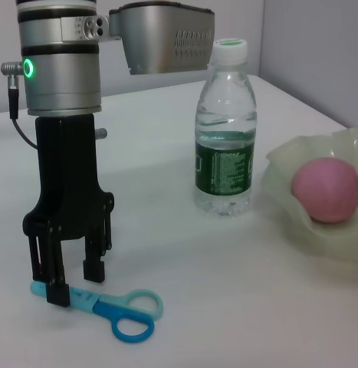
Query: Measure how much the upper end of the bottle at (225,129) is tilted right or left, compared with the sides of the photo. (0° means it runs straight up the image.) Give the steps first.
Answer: Ends: upper (231,38); lower (219,215)
Result: 4 degrees right.
